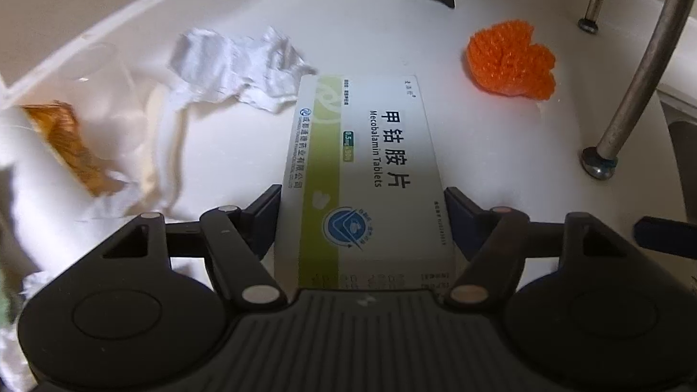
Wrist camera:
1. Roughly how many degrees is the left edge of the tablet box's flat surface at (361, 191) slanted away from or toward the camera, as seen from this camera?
toward by 2 degrees
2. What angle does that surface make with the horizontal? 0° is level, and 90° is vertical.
2 degrees
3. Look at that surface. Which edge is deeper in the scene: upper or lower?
upper
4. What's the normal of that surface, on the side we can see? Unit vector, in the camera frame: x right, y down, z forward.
x=0.01, y=-0.58, z=-0.82
